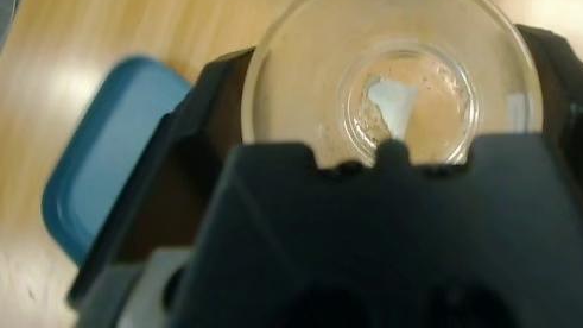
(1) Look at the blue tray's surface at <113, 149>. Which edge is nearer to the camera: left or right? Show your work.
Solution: Normal (right, down, forward): x=-0.42, y=0.13, z=-0.90
Result: right
